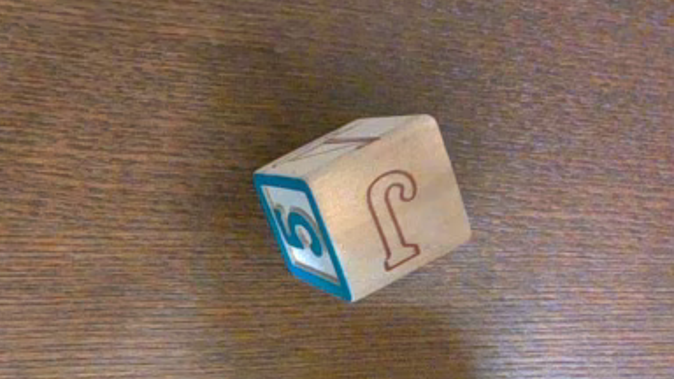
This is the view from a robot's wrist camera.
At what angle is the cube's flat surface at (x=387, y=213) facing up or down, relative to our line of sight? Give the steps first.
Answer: Normal (right, down, forward): x=0.49, y=0.07, z=-0.87
Result: down by 8°
